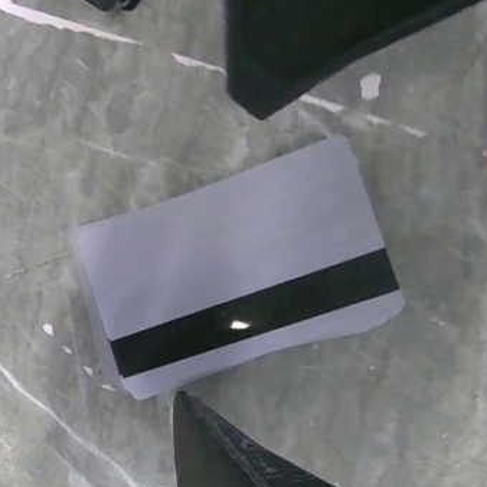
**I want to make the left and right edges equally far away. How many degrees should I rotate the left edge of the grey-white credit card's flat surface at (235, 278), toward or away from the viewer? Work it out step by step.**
Normal (right, down, forward): x=-0.06, y=-0.09, z=-0.99
Result: Turn it toward the viewer by 4 deg

